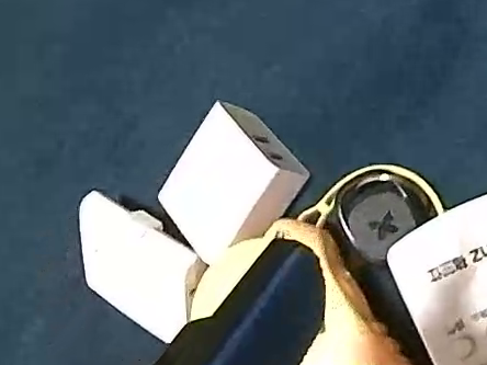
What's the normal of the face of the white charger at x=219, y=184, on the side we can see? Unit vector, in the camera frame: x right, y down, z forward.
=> (-0.62, -0.17, -0.76)
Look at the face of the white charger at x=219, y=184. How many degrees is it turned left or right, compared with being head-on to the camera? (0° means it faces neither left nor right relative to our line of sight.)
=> left by 41 degrees
